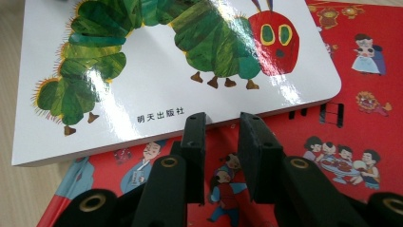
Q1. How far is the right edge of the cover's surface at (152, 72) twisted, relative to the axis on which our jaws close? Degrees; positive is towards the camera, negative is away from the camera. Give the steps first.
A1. Normal (right, down, forward): [-0.06, -0.29, -0.95]
Line between the fingertips: [1.00, 0.01, 0.01]
Result: 4

